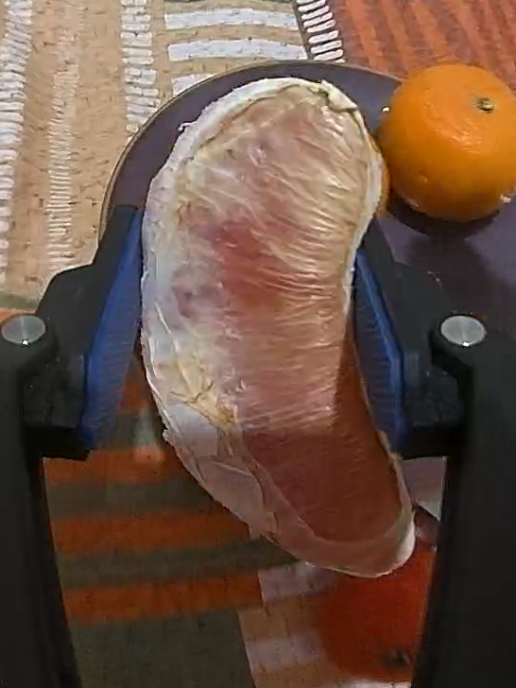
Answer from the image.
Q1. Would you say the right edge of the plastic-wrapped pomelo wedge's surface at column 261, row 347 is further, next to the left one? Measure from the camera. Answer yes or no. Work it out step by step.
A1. Normal (right, down, forward): [-0.21, 0.27, -0.94]
Result: no

